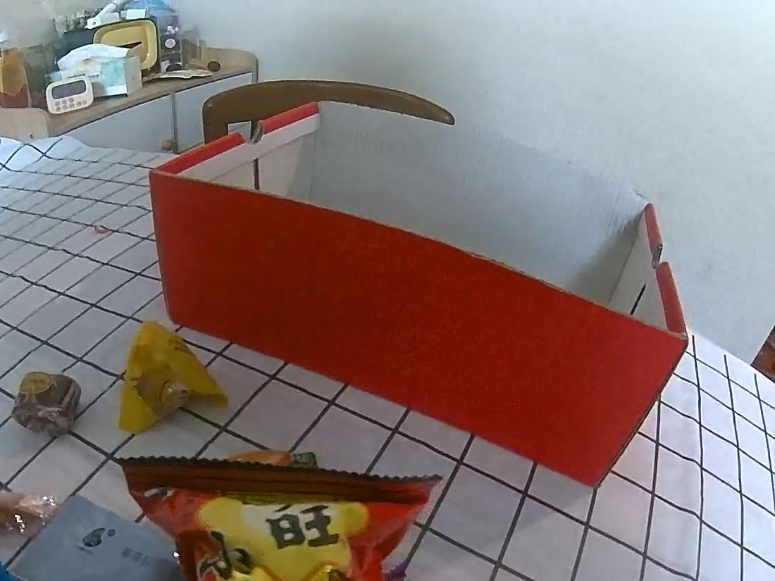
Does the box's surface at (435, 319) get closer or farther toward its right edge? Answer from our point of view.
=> closer
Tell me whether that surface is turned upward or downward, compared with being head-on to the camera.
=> downward
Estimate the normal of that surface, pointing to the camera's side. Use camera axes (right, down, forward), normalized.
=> x=-0.36, y=0.53, z=-0.77
